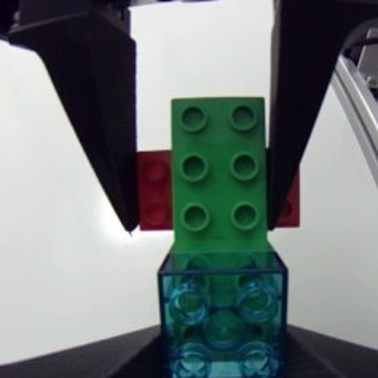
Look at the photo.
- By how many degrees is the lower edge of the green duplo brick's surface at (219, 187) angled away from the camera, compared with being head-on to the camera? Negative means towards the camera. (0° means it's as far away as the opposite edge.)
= -4
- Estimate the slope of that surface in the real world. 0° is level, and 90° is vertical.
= 29°
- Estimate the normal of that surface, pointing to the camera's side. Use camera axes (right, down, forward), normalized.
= [-0.11, -0.07, -0.99]
